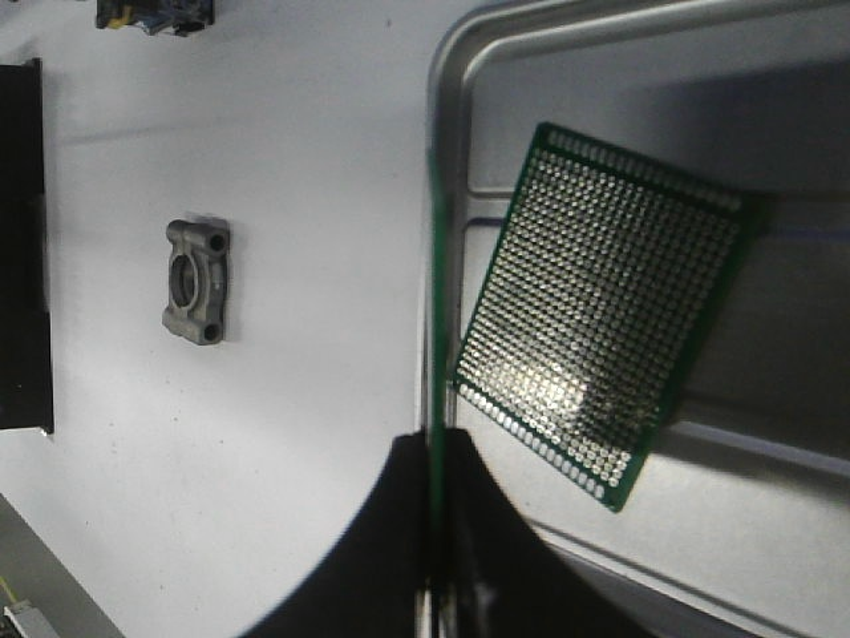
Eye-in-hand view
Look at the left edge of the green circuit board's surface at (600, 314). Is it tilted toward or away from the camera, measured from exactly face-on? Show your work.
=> Normal (right, down, forward): (-0.69, 0.08, -0.72)
Result: Away from the camera.
